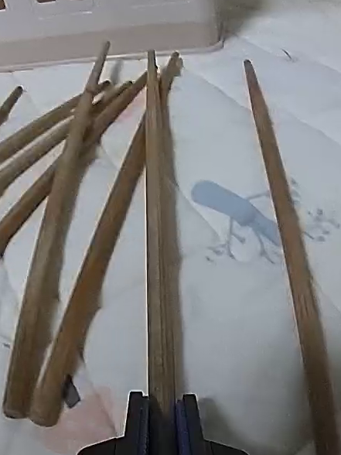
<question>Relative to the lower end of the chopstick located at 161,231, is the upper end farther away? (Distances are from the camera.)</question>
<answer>Yes</answer>
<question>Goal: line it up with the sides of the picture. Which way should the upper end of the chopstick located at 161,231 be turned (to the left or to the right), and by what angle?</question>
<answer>Turn it 2 degrees right</answer>
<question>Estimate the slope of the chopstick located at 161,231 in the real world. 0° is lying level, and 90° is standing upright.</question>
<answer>1 degree</answer>
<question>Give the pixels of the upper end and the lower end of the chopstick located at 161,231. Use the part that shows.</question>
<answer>155,51 and 166,413</answer>
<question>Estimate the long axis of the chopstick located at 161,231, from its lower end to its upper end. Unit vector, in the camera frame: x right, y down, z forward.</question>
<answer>x=-0.03, y=-0.70, z=0.72</answer>
